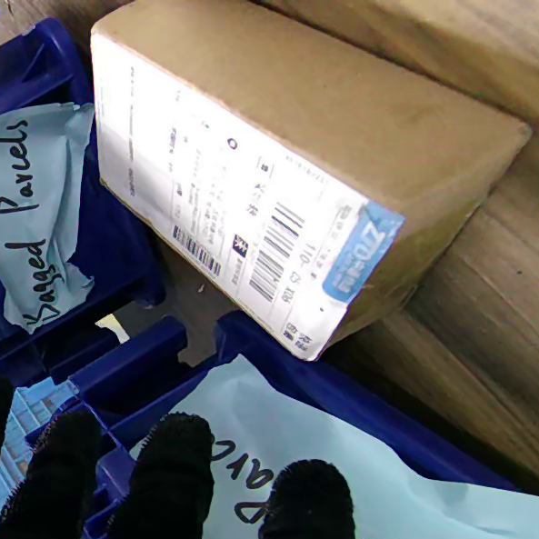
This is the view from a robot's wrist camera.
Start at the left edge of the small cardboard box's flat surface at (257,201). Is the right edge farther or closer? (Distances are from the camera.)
Closer.
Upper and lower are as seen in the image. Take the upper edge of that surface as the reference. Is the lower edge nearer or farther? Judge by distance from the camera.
Farther.
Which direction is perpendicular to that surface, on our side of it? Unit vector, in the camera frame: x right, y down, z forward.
[-0.69, 0.44, -0.57]
